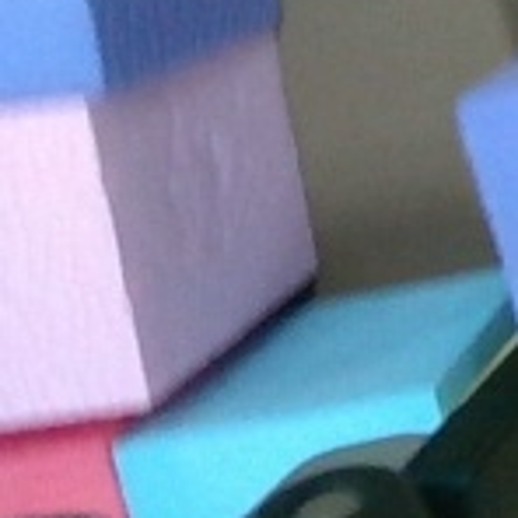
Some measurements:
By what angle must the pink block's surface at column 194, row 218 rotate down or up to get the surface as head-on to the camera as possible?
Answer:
Turn it down by 7 degrees.
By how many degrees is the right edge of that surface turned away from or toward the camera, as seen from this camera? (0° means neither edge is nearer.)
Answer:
Away from the camera by 58 degrees.
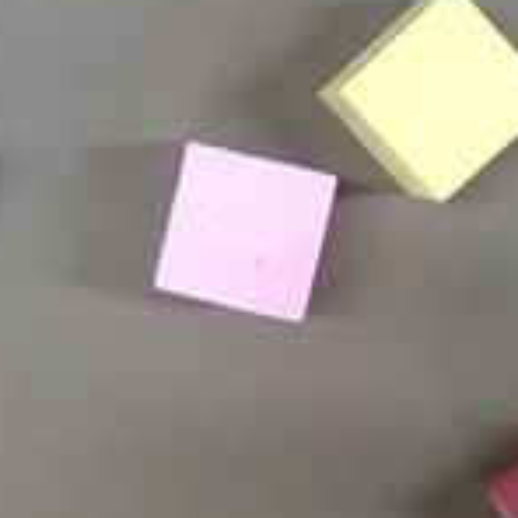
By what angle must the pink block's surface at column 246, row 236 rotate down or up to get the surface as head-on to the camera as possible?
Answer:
Turn it up by 5 degrees.
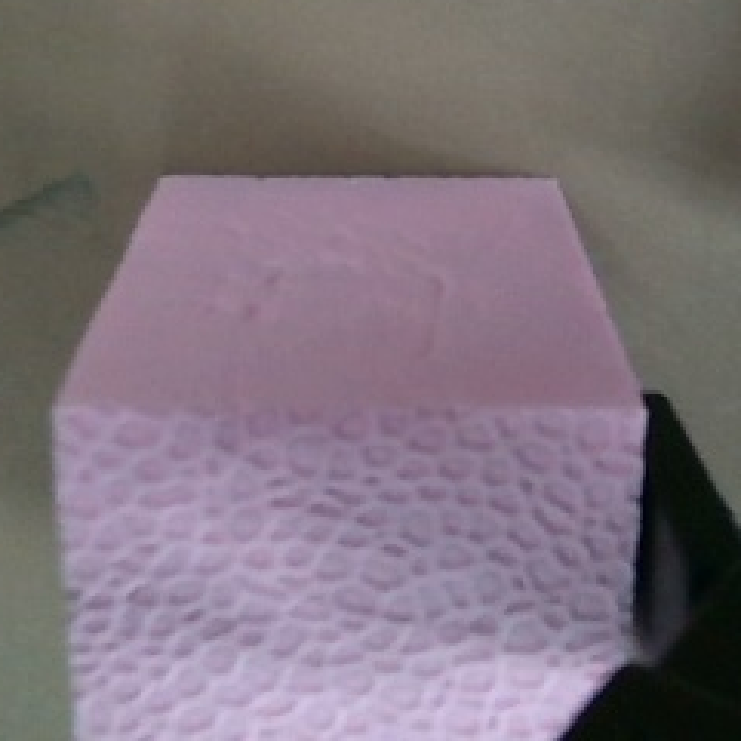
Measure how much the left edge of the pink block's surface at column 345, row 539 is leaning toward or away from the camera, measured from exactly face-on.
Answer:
0 degrees.
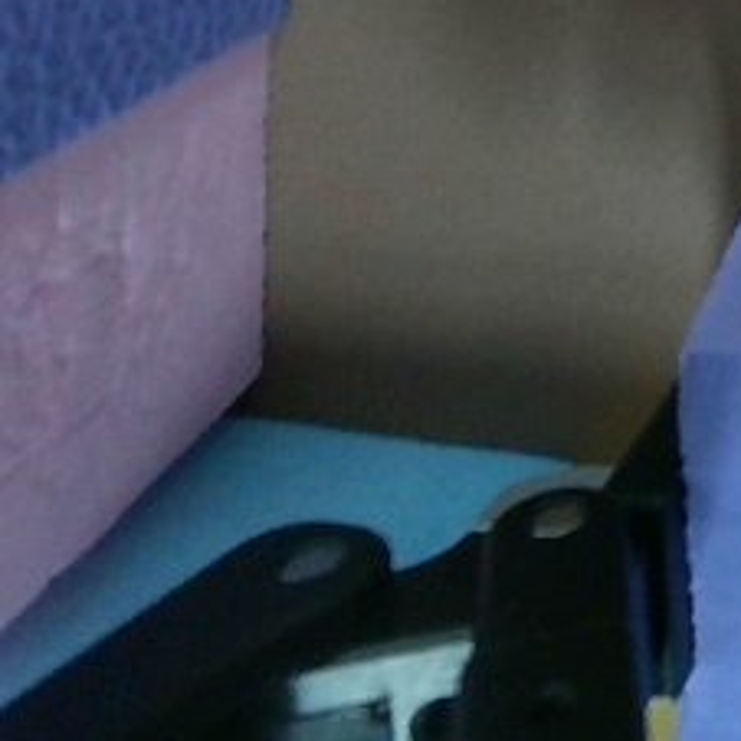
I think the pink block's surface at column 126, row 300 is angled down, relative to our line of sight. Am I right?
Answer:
Yes.
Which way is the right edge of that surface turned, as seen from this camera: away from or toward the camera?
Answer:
Away from the camera.
